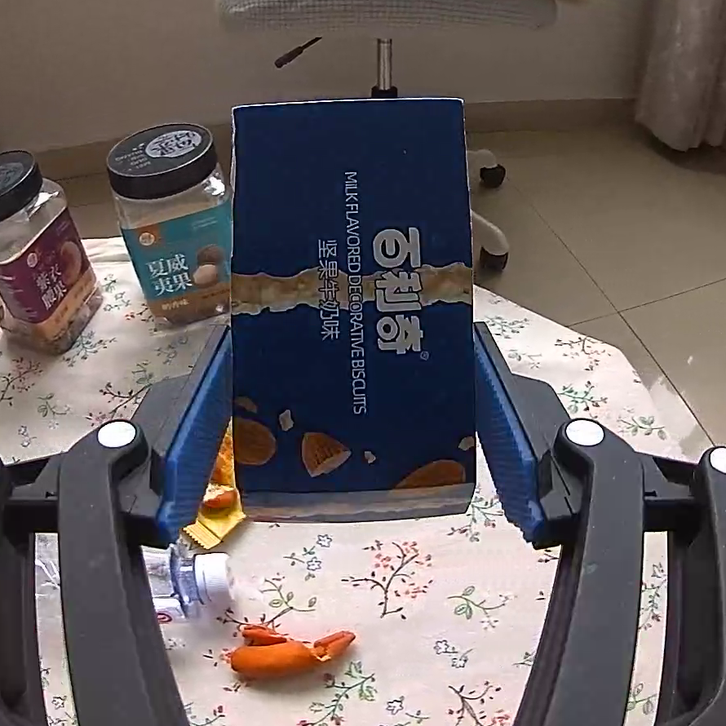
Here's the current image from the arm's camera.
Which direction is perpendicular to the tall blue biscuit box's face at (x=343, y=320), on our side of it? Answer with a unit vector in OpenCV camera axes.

x=0.01, y=0.12, z=-0.99

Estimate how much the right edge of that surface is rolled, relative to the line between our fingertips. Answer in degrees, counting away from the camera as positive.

-1

